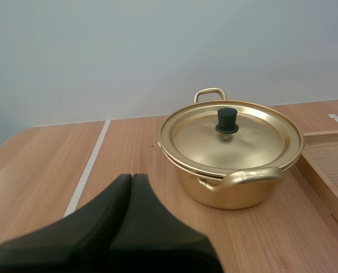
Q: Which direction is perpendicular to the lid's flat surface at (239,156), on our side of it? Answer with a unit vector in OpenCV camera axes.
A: (-0.10, -0.82, -0.57)
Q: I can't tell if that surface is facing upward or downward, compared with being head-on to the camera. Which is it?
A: Upward.
